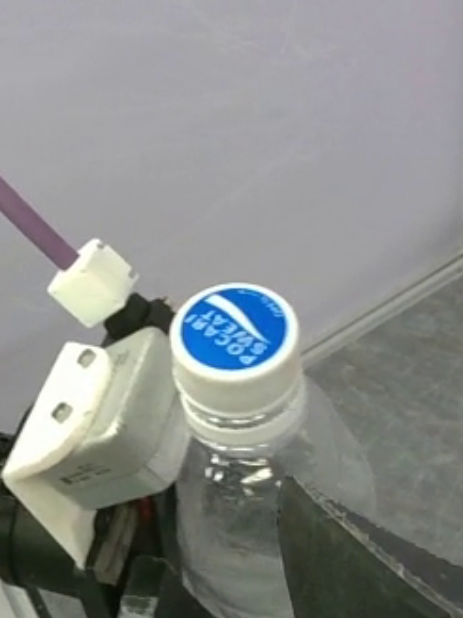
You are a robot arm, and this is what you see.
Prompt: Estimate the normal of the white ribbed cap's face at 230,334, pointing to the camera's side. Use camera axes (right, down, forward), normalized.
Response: (-0.05, -0.58, -0.81)

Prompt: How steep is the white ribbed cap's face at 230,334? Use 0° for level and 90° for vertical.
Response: 14 degrees.

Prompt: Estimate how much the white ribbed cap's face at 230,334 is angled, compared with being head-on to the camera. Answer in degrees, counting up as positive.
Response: 34

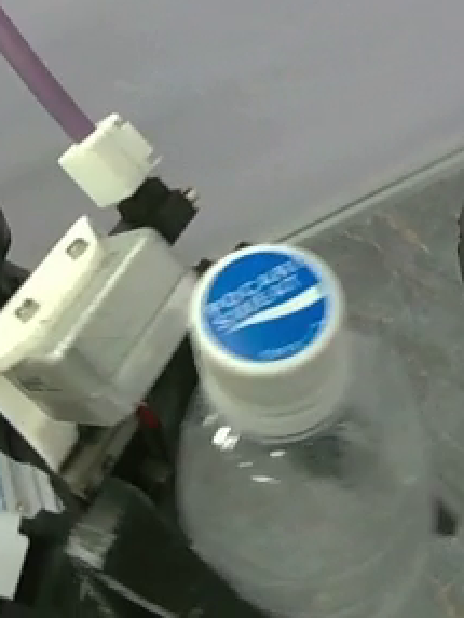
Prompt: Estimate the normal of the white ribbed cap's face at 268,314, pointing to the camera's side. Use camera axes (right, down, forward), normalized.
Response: (-0.05, -0.39, -0.92)

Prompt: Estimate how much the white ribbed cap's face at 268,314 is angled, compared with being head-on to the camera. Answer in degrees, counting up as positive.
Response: 23

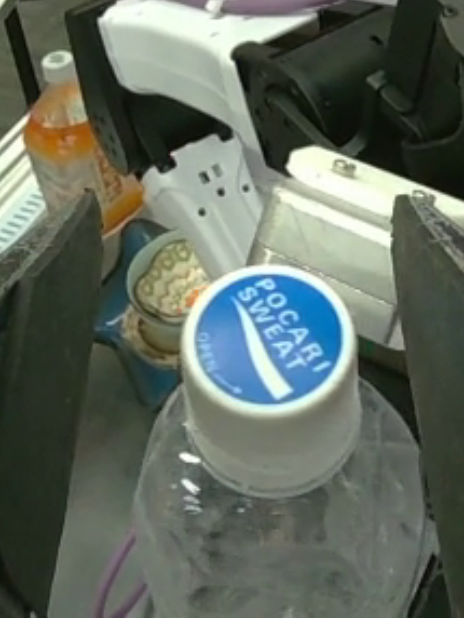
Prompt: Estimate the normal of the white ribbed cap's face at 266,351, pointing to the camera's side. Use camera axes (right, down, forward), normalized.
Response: (-0.06, -0.51, -0.86)

